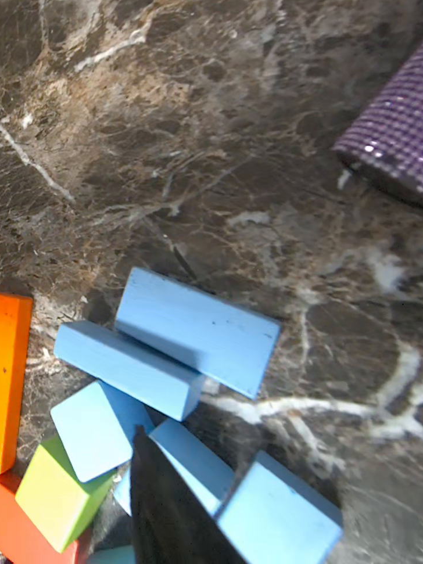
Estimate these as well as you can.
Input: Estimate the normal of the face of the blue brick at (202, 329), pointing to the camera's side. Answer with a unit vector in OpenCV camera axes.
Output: (-0.20, -0.01, -0.98)
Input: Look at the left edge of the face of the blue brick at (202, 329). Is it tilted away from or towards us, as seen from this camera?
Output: away
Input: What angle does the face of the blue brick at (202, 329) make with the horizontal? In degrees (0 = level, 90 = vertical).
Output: 1 degree
